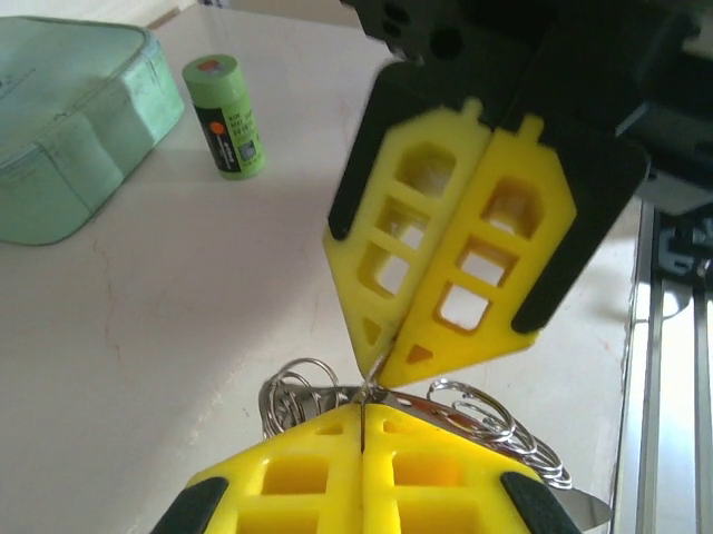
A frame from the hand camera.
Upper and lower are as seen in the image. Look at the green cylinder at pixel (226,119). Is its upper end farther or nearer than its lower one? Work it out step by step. Ends: upper (204,56); lower (246,177)
Axis, lower to upper (right, down, forward): [-0.09, -0.65, -0.75]
Result: nearer
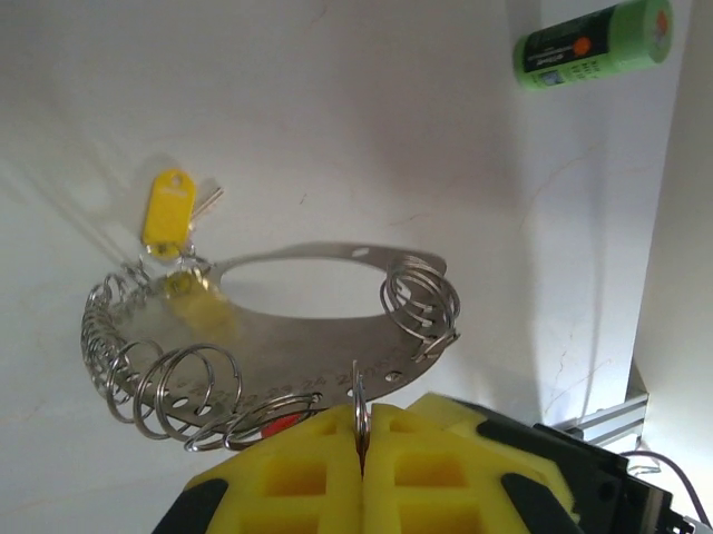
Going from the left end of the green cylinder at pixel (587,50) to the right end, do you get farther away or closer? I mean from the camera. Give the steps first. Ends: right (672,30); left (514,67)
Axis, left to right (right, down, forward): [0.61, 0.15, -0.78]
Result: closer
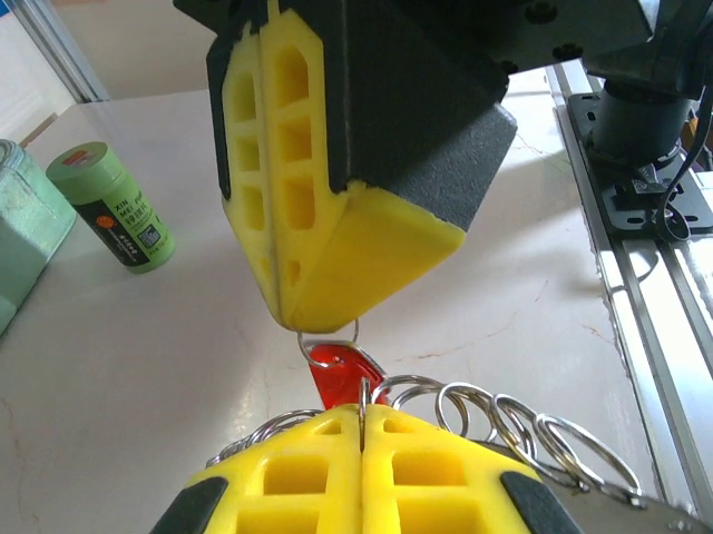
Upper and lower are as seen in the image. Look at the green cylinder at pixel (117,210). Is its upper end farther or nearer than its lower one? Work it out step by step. Ends: upper (71,149); lower (158,266)
Axis, lower to upper (right, down, forward): [-0.20, -0.68, -0.70]
Result: nearer
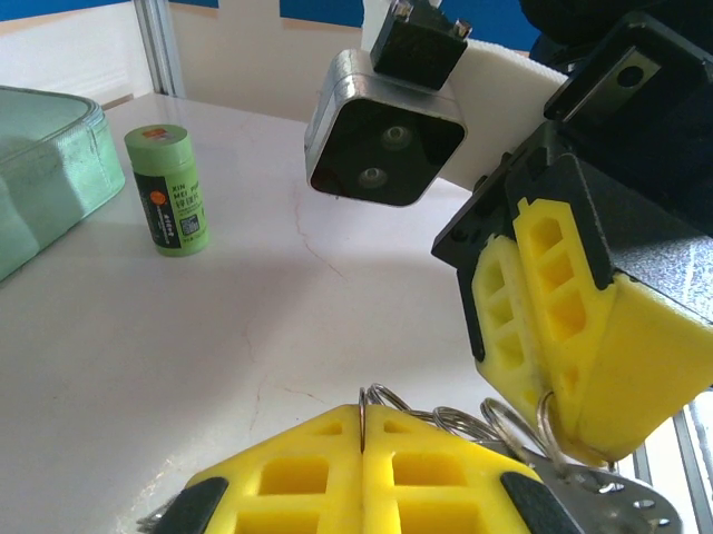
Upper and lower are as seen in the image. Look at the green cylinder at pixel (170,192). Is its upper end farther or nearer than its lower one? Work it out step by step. Ends: upper (154,124); lower (185,255)
Axis, lower to upper (right, down, forward): [0.04, -0.80, -0.60]
Result: nearer
